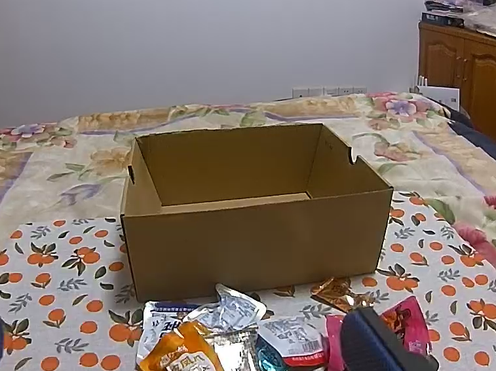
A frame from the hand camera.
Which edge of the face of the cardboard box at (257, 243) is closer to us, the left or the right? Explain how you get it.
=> Normal (right, down, forward): x=0.20, y=0.48, z=-0.85
Result: left
